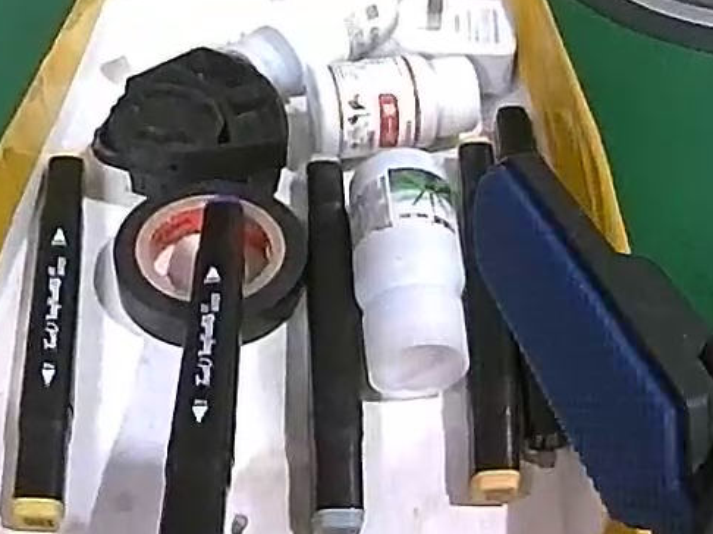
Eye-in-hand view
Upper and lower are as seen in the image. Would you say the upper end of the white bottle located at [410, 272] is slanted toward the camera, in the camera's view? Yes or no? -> no
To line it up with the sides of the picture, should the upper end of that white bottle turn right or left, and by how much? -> turn it 7 degrees right
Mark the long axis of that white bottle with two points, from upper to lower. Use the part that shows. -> [393, 148] and [423, 396]
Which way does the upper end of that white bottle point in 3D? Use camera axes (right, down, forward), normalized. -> (-0.09, -0.85, 0.51)
